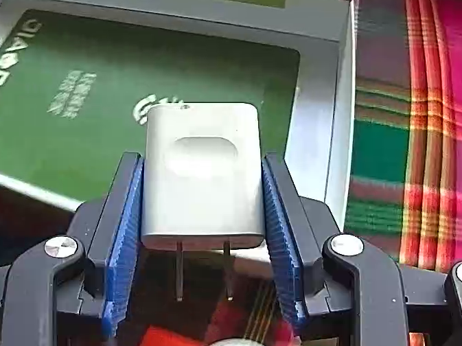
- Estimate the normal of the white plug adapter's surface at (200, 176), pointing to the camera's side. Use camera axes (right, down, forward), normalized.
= x=0.04, y=-0.38, z=-0.92
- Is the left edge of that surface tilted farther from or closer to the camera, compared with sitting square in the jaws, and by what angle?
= farther by 2 degrees
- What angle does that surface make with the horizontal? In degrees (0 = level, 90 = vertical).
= 4 degrees
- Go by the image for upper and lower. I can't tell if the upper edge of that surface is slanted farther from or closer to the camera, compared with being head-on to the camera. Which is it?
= farther
